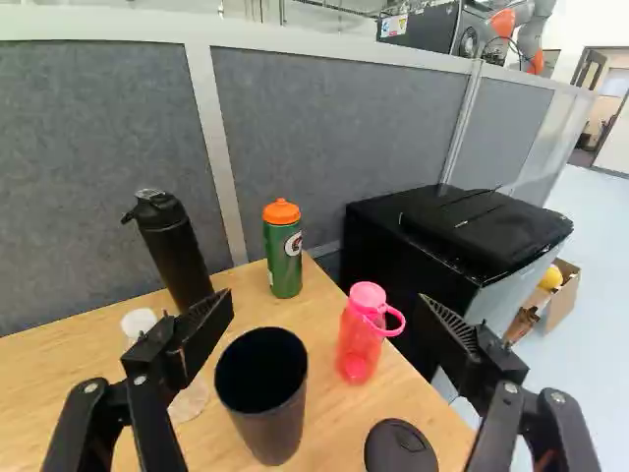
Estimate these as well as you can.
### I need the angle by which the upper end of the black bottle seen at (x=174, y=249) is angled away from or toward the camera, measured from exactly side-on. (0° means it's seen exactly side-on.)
28 degrees toward

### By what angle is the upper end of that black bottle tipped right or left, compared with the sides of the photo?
22 degrees left

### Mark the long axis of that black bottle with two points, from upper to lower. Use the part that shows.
(x=150, y=188) and (x=196, y=306)

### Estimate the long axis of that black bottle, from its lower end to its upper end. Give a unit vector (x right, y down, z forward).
x=-0.02, y=-0.87, z=-0.49

